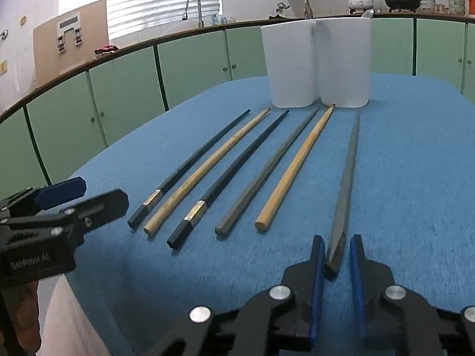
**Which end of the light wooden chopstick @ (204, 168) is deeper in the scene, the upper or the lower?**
the upper end

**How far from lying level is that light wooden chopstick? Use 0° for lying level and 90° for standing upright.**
0 deg

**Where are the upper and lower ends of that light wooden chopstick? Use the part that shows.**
(269, 108) and (146, 233)

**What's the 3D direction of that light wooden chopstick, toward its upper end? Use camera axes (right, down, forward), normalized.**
x=0.44, y=-0.54, z=0.72

